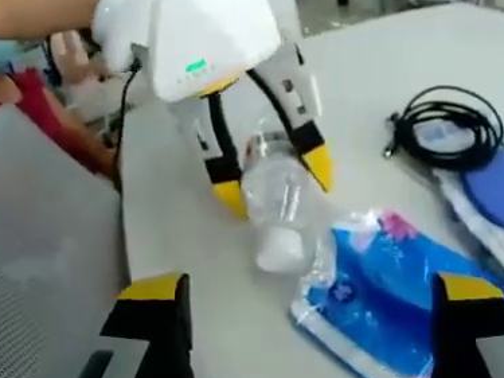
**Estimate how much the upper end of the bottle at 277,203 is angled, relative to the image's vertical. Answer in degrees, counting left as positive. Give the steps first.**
Ends: upper 266,133; lower 289,273
Result: 9

